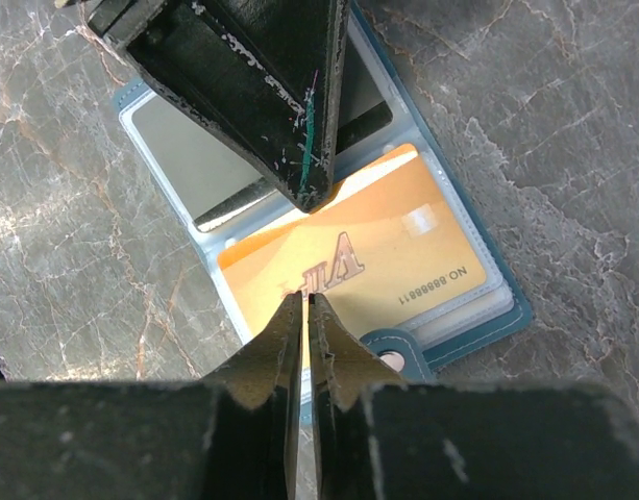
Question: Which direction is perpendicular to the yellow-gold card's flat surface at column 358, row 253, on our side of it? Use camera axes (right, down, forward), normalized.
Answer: x=-0.25, y=0.05, z=-0.97

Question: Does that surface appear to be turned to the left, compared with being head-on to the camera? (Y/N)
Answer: Y

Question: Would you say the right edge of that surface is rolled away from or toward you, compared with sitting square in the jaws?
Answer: toward

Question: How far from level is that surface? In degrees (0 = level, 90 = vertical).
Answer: 4°

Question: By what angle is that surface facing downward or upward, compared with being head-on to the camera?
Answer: 3° down

